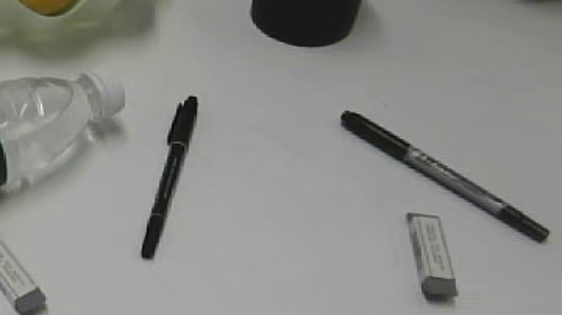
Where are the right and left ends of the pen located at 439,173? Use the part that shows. 546,237 and 342,114
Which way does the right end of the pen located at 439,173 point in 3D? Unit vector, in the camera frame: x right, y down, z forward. [0.78, 0.54, -0.32]
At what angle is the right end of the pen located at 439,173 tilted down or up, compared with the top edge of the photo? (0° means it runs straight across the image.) down by 31°
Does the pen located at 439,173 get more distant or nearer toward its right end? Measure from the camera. nearer
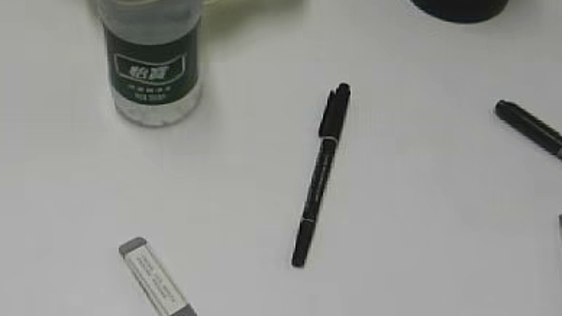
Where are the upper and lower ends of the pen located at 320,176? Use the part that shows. 343,84 and 297,267
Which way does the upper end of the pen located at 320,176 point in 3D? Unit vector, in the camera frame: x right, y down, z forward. [0.22, -0.77, 0.60]
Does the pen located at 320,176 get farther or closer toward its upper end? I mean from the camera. farther
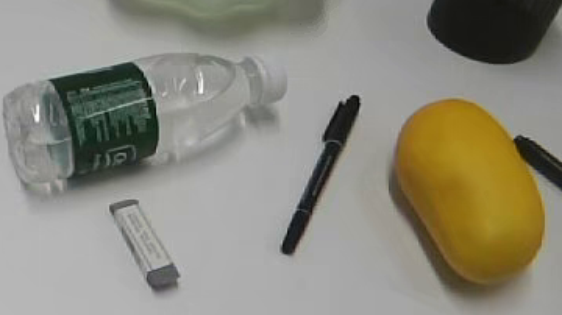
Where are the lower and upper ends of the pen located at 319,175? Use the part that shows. 286,254 and 353,94
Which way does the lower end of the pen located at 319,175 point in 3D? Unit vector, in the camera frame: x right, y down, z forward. [-0.29, 0.64, -0.71]
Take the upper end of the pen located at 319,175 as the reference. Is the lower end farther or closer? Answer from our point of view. closer
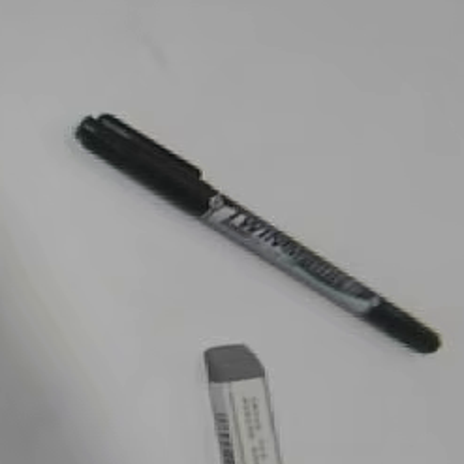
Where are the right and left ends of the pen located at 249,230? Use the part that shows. 435,351 and 83,121
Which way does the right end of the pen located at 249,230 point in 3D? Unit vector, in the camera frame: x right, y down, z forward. [0.77, 0.55, 0.32]
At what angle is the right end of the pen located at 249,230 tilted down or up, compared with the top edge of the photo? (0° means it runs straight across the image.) down by 33°
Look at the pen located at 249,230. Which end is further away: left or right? right
